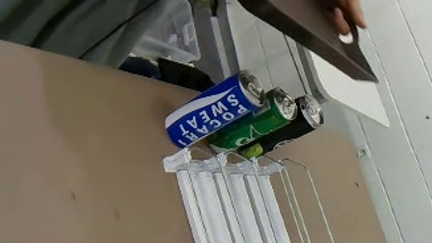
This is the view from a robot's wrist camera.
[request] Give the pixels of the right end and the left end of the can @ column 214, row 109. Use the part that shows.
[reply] column 261, row 86 and column 168, row 134
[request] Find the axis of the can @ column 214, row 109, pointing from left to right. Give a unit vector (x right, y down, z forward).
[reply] [0.79, -0.38, -0.49]
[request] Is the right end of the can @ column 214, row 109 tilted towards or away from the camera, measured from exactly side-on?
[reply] Towards
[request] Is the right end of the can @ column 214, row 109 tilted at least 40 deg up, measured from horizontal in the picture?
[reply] Nope
